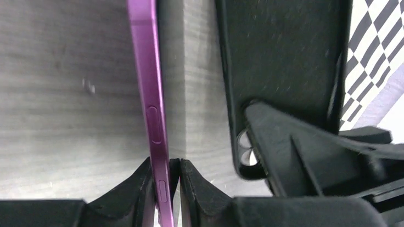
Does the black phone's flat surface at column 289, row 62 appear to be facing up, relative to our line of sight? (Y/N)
N
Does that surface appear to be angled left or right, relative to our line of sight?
right
